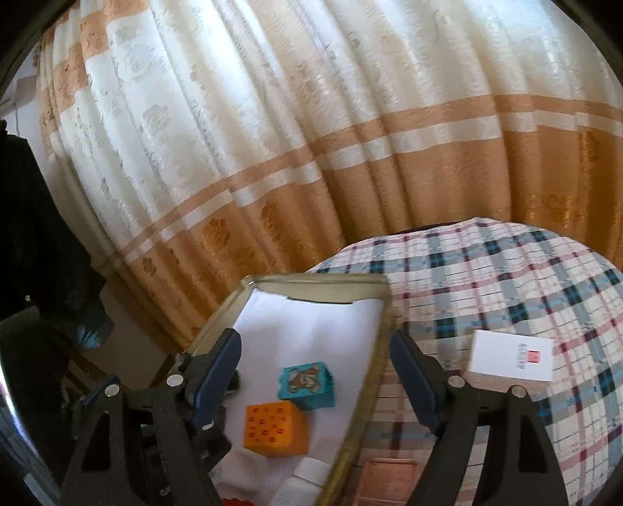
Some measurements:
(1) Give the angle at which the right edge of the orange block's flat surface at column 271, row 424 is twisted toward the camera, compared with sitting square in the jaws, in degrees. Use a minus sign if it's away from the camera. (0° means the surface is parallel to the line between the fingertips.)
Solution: 18
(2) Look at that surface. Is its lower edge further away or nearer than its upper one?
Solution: nearer
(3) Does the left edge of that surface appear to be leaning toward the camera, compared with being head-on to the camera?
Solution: no
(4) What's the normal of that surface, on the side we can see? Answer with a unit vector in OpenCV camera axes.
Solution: [-0.31, -0.81, -0.51]
